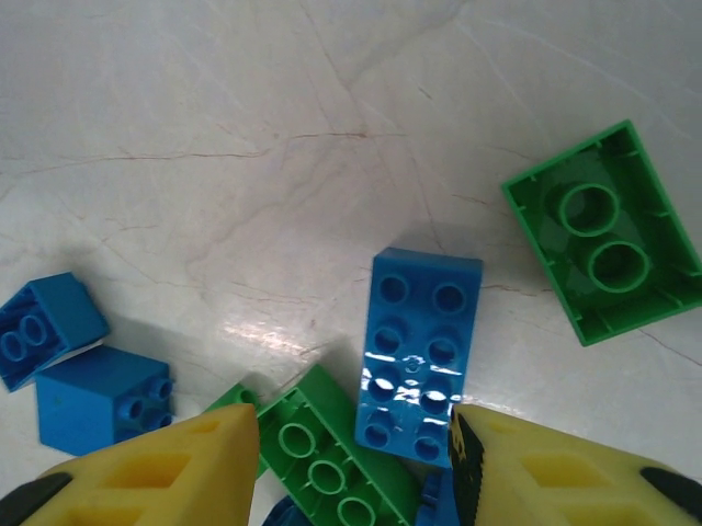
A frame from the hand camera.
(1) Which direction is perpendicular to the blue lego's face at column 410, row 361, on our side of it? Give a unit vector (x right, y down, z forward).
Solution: [-0.32, 0.19, -0.93]
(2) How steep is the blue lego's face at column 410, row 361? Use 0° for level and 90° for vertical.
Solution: 2 degrees
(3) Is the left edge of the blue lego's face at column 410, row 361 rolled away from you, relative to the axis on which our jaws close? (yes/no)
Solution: yes
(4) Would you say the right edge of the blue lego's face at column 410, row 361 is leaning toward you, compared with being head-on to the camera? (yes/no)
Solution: yes
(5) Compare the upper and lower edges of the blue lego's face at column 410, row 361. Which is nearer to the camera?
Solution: upper
